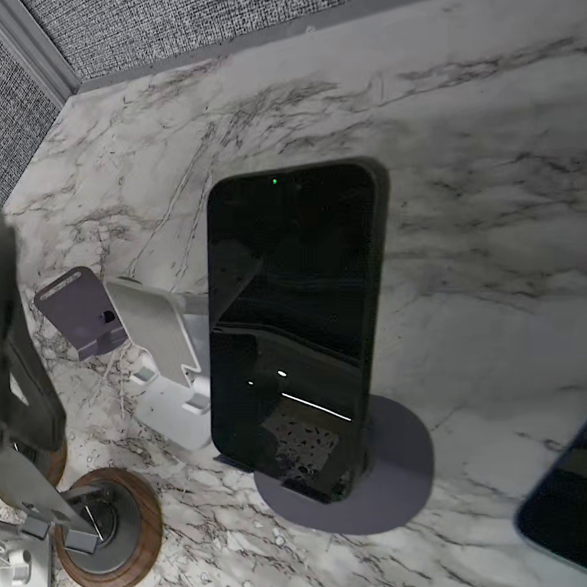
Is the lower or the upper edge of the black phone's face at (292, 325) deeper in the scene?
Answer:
Lower.
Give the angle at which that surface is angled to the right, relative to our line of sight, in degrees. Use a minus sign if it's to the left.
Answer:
-33
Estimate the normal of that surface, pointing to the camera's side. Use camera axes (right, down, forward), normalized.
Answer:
[-0.52, 0.23, -0.82]
